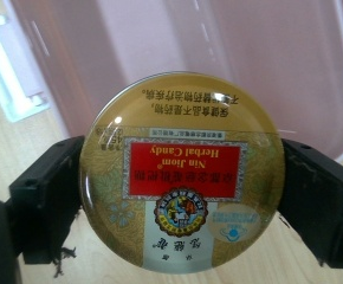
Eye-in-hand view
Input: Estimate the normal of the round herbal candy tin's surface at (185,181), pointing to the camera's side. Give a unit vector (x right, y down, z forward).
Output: [0.11, 0.15, -0.98]
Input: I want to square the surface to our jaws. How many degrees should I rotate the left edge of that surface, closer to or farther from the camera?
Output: Turn it farther from the camera by 2 degrees
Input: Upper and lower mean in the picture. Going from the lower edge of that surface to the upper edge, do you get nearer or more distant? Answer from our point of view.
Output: Nearer
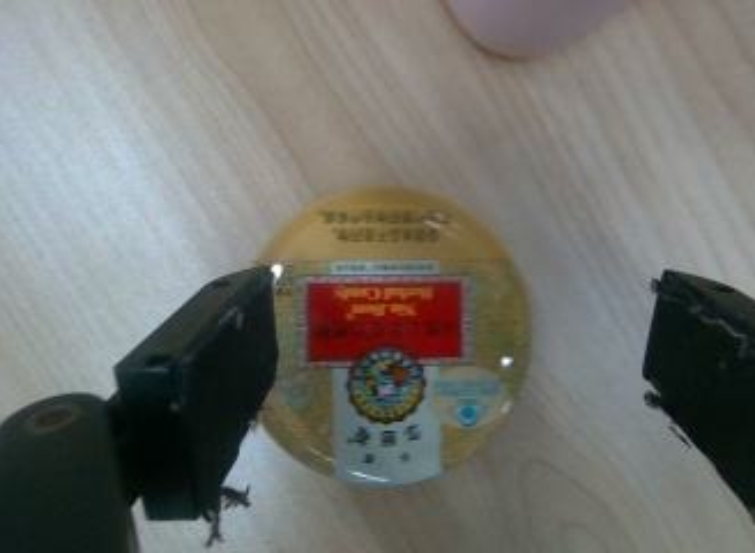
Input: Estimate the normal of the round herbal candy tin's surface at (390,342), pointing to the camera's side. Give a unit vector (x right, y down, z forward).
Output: [0.03, -0.03, -1.00]
